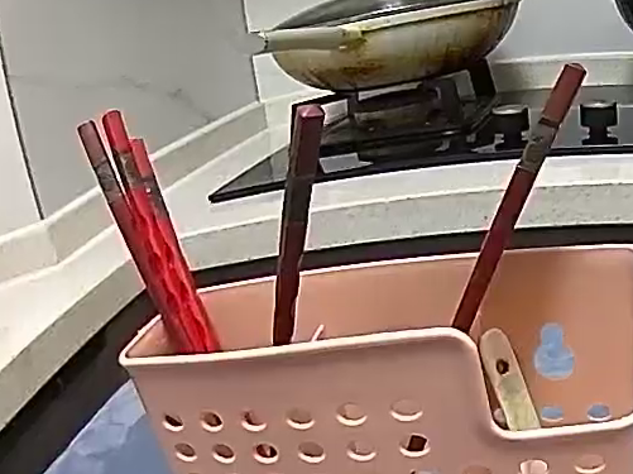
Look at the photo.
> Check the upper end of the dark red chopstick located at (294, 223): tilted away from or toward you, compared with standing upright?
toward
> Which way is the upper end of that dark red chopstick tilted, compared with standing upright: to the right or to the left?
right
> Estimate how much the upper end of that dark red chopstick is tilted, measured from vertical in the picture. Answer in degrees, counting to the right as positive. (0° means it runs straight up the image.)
7
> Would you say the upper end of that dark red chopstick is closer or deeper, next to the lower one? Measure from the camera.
closer
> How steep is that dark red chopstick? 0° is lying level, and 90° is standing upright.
63 deg
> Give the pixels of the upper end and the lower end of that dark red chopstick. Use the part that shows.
(312, 104) and (282, 344)
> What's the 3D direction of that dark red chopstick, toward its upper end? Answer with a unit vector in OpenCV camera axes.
x=0.08, y=-0.80, z=-0.60
